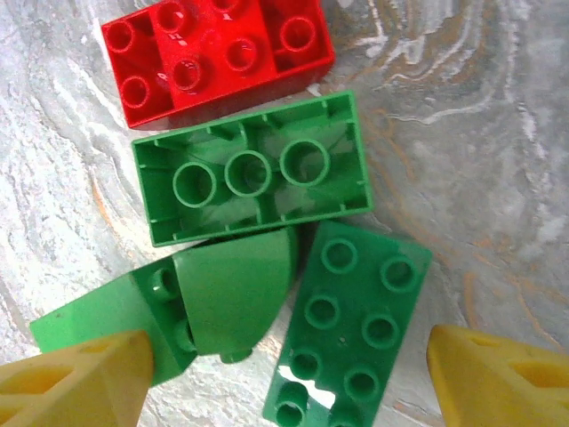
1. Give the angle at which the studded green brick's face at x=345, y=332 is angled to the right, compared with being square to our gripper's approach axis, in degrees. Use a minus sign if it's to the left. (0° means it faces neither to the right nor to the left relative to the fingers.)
-8
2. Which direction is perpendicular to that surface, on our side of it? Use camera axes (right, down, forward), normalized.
x=-0.14, y=0.07, z=-0.99
